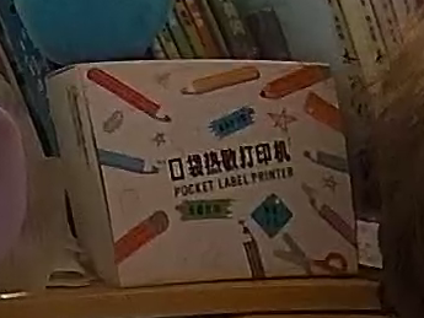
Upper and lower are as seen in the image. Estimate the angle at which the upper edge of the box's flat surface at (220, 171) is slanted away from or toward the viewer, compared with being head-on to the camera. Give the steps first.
Normal (right, down, forward): (0.39, -0.05, -0.92)
Result: Away by 2 deg
